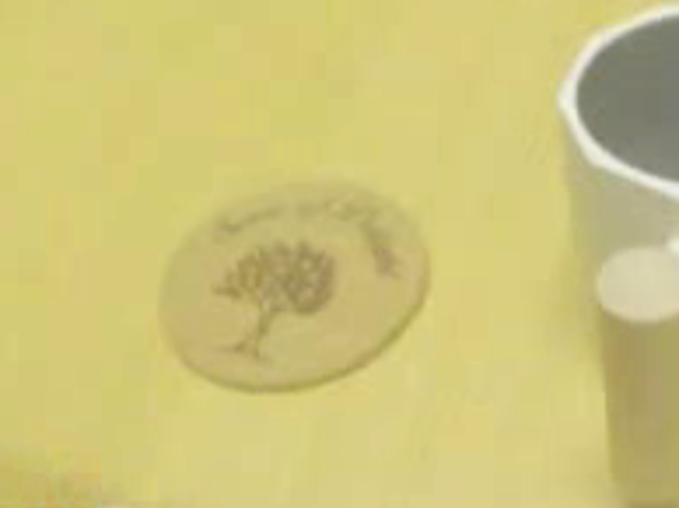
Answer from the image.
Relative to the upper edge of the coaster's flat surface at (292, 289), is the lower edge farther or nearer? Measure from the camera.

nearer

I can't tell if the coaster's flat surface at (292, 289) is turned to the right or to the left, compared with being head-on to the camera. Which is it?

left

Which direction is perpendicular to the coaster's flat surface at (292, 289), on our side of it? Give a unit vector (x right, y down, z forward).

(-0.21, -0.66, -0.72)

